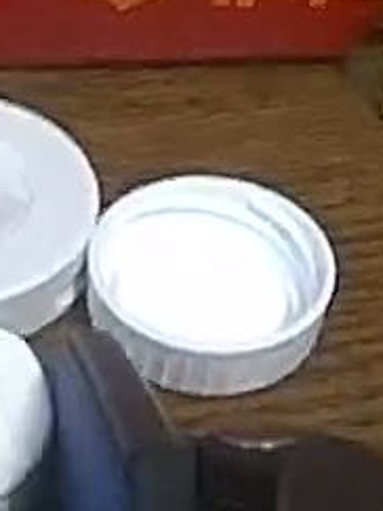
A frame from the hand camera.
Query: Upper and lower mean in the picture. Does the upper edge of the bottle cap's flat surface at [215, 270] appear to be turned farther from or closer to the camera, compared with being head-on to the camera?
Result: farther from the camera
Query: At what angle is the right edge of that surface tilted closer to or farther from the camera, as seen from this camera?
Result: farther from the camera by 9 degrees
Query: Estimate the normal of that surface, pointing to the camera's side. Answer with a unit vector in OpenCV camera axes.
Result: x=0.10, y=-0.69, z=-0.72
